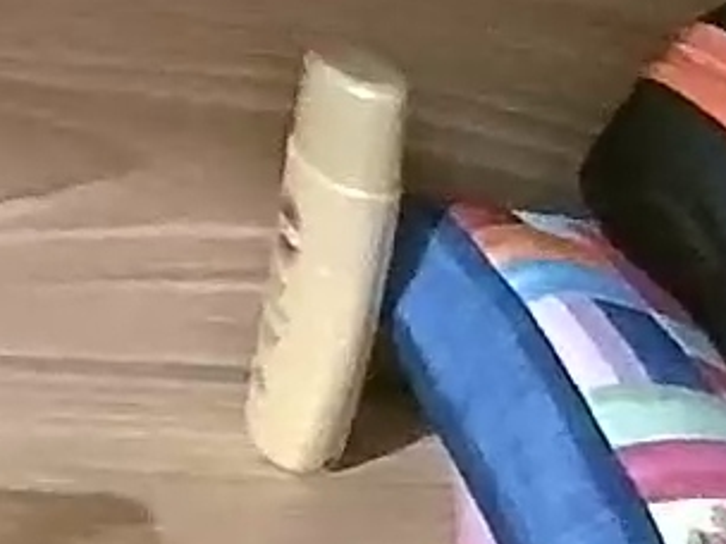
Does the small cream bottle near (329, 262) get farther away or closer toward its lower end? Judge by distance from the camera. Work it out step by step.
Ends: lower (283, 468); upper (362, 54)
Axis, upper to lower (right, down, forward): [-0.21, 0.89, 0.40]
Result: Farther away.
